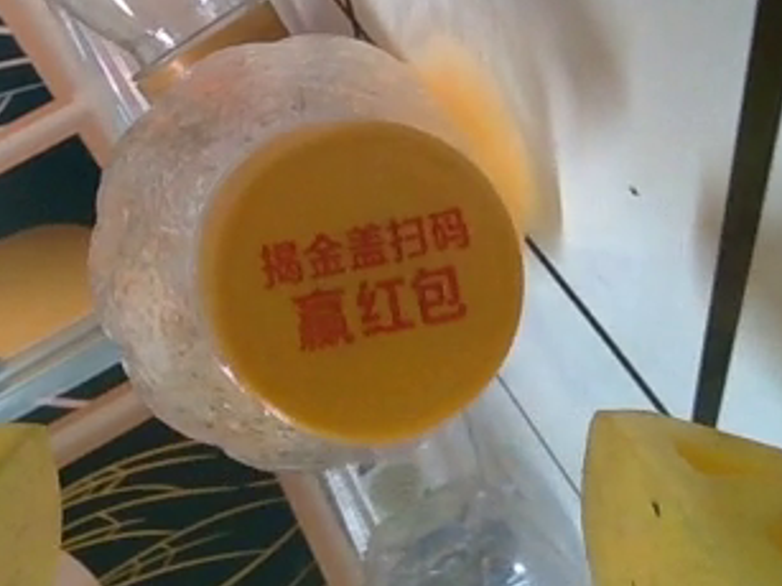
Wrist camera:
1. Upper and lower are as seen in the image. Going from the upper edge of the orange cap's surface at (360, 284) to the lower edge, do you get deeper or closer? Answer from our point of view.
deeper
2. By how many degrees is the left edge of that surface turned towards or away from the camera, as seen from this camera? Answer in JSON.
{"direction": "towards", "degrees": 5}
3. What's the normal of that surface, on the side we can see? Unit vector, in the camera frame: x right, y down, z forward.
(0.12, 0.16, -0.98)
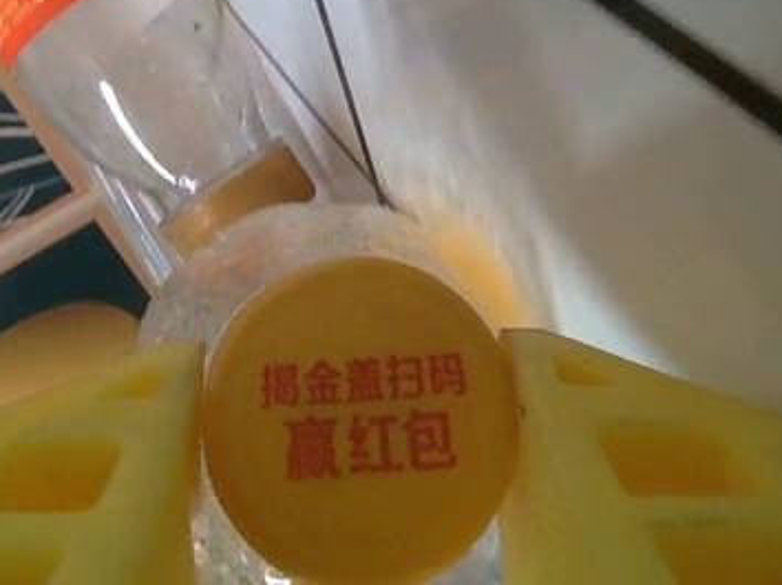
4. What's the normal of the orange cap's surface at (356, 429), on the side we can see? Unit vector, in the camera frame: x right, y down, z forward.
(0.03, -0.04, -1.00)
